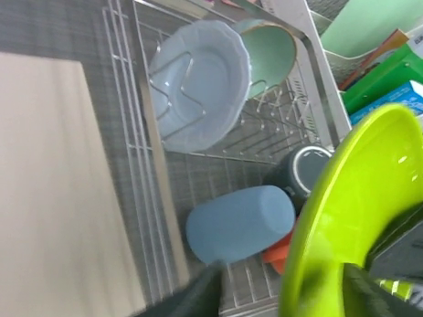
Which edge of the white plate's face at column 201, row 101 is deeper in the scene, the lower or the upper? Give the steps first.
Normal (right, down, forward): x=-0.58, y=-0.21, z=-0.79
Result: Upper.
